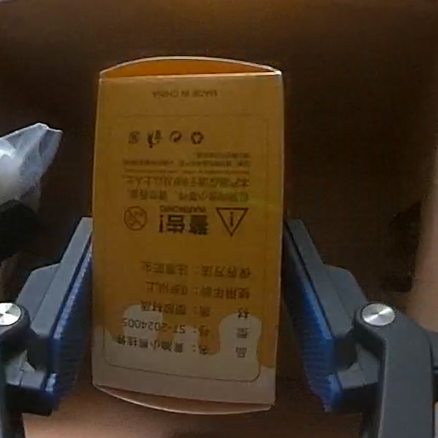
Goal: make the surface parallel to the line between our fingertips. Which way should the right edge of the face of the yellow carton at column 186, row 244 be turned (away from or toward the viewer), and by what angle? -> turn it 12 degrees away from the viewer
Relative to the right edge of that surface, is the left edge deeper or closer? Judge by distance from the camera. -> deeper
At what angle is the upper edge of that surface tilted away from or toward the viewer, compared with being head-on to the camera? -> 7 degrees toward
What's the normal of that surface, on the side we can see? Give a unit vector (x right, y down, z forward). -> [-0.14, 0.07, -0.99]
